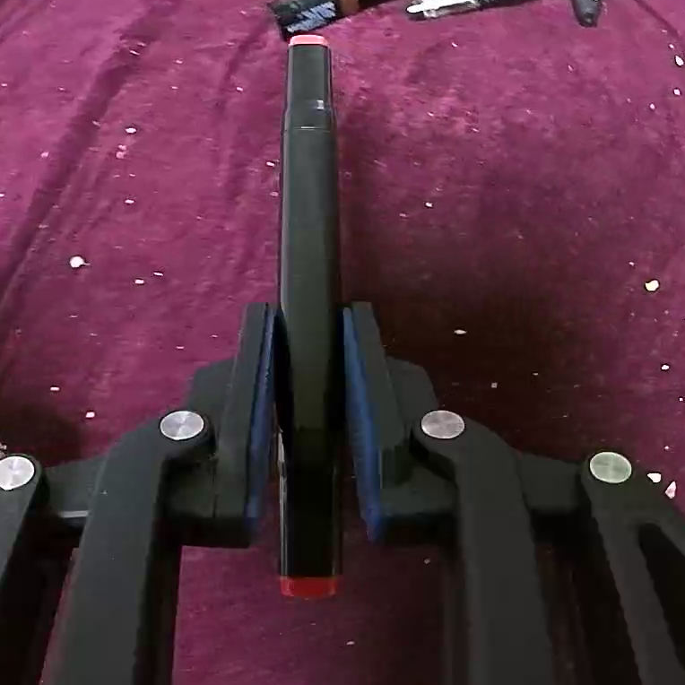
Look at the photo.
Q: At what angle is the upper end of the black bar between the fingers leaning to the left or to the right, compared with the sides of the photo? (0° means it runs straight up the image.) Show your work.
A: Ends: upper [307, 36]; lower [308, 595]
Result: 0°
